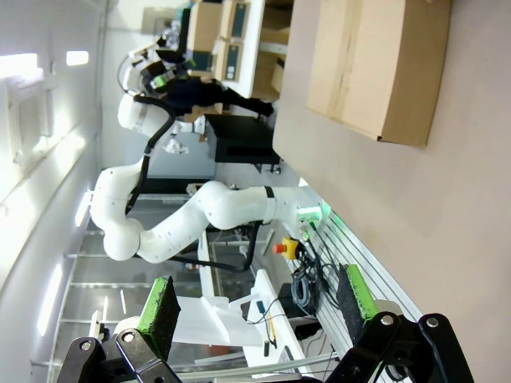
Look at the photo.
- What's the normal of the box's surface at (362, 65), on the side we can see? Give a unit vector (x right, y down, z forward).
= [-0.94, -0.01, -0.33]
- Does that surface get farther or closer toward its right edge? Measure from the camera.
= Closer
